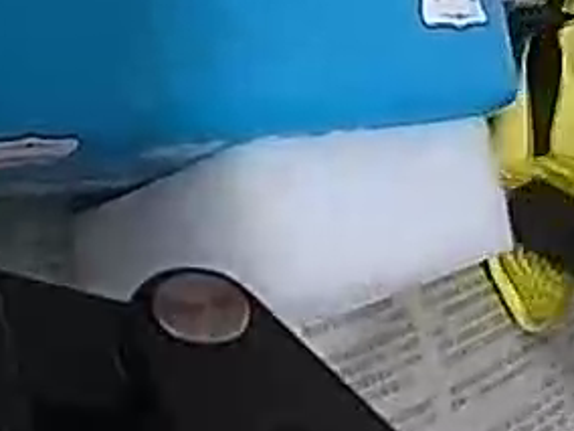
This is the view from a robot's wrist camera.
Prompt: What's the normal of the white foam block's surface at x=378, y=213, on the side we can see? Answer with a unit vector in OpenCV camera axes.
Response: (0.72, -0.18, -0.67)

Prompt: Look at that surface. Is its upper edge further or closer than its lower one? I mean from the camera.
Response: further

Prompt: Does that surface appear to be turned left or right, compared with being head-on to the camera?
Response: right

